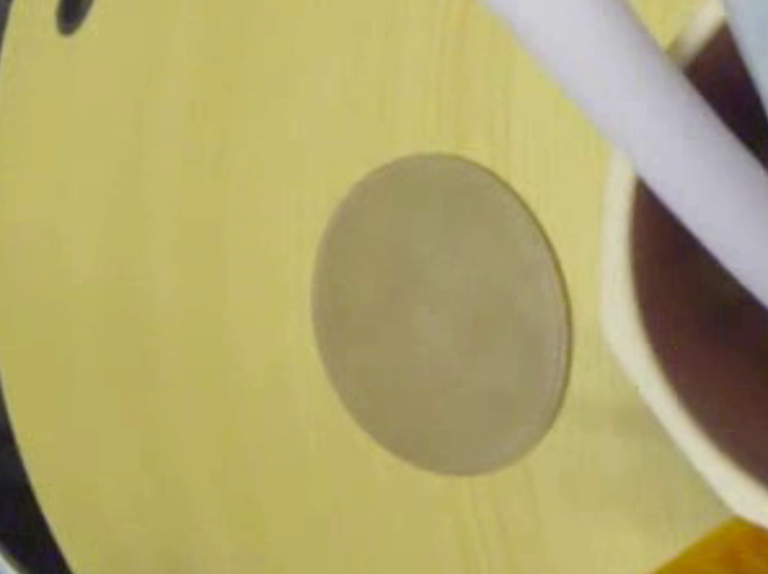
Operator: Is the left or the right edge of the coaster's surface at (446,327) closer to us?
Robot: right
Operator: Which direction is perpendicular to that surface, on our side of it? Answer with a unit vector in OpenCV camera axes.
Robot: x=-0.68, y=-0.03, z=-0.73
